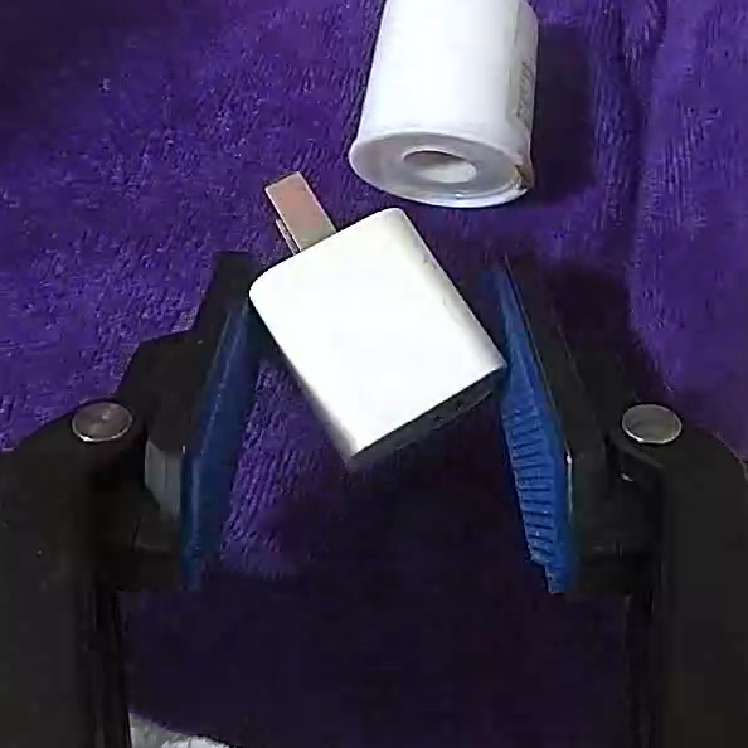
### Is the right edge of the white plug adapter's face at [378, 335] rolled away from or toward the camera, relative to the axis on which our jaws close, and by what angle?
toward by 6 degrees

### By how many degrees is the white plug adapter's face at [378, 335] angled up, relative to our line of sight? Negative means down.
10

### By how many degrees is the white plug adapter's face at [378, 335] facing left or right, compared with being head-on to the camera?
left by 6 degrees

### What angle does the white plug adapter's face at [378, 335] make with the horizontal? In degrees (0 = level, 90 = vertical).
3 degrees

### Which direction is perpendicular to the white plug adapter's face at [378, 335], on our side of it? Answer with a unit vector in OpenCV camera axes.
(-0.10, -0.12, -0.99)

